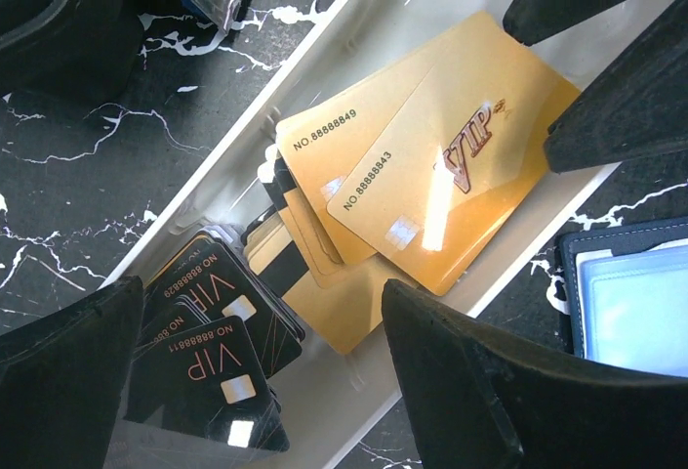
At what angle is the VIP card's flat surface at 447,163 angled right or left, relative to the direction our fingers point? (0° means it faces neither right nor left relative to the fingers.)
Left by 5°
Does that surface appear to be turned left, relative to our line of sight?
No
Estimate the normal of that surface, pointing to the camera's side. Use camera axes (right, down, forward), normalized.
[0.13, 0.08, -0.99]
